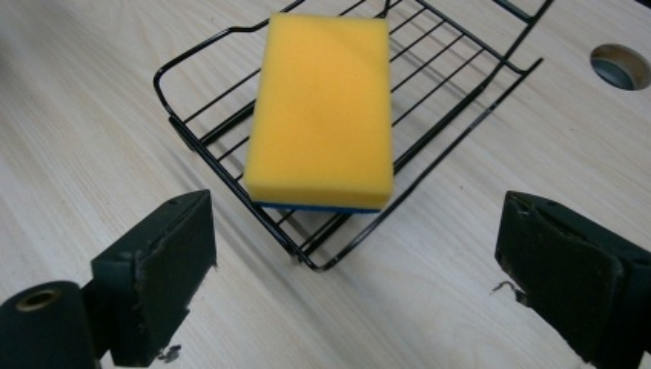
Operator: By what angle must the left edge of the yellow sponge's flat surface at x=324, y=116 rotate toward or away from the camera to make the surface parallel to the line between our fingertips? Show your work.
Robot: Normal (right, down, forward): (0.04, -0.38, -0.93)
Line between the fingertips: (1.00, 0.01, 0.01)
Result: Turn it away from the camera by 2 degrees
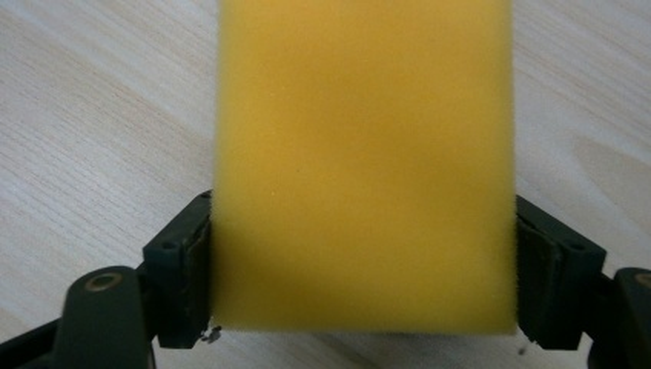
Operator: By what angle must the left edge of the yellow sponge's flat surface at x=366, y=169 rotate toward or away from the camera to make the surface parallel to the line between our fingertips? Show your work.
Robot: Normal (right, down, forward): (0.00, -0.04, -1.00)
Line between the fingertips: (1.00, 0.01, 0.01)
Result: Turn it toward the camera by 1 degree
